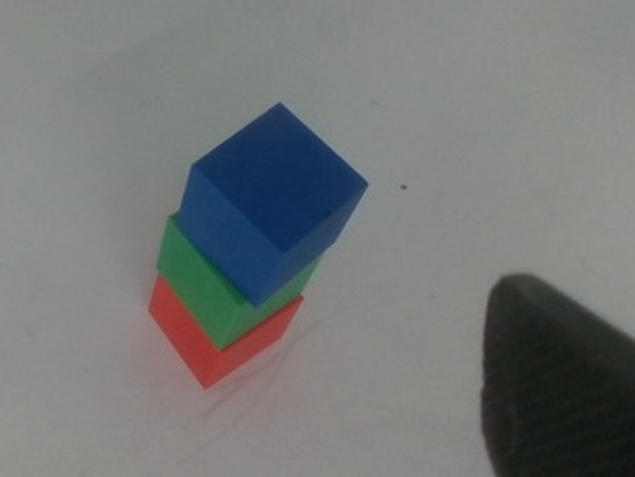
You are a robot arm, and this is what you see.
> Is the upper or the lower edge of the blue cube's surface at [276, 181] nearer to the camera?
the lower edge
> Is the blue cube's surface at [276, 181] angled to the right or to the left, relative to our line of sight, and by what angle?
to the right by 12°
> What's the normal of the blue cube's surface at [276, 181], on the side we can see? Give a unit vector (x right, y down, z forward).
x=0.22, y=-0.43, z=-0.87
